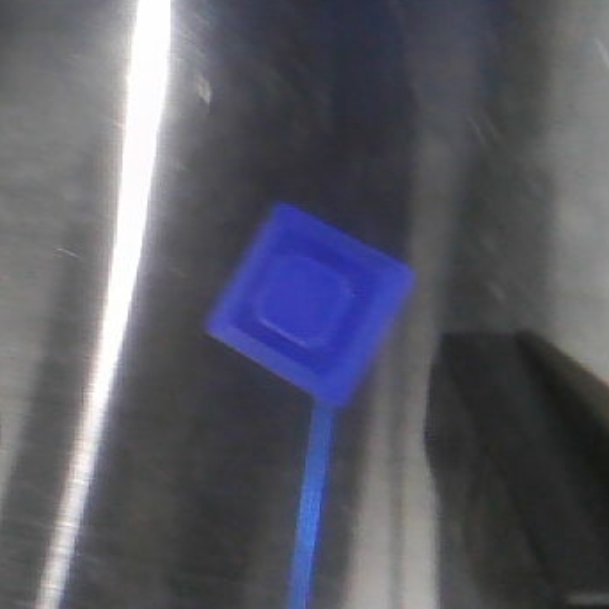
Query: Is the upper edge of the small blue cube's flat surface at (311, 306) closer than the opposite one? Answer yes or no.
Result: no
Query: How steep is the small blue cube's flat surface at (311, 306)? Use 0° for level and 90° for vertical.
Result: 11 deg
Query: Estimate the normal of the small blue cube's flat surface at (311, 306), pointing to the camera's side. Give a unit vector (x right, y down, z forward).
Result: x=-0.06, y=-0.30, z=-0.95
